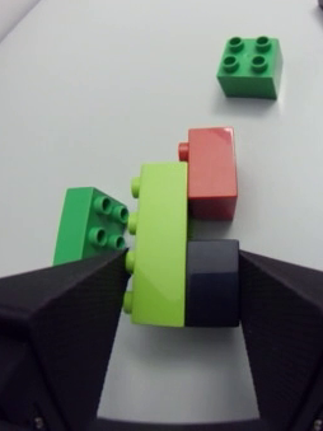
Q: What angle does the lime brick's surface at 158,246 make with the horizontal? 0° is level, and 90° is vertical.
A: 14 degrees
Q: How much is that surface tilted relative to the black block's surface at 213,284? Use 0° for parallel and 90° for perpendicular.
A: 5 degrees
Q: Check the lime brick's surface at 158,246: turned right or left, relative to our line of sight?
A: left
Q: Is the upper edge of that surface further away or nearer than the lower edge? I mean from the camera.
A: further away
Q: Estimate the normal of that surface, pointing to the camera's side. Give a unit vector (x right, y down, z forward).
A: [-0.22, -0.30, -0.93]
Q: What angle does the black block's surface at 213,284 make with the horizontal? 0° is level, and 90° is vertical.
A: 18 degrees
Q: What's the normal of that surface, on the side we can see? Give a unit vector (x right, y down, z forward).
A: [-0.16, -0.25, -0.96]
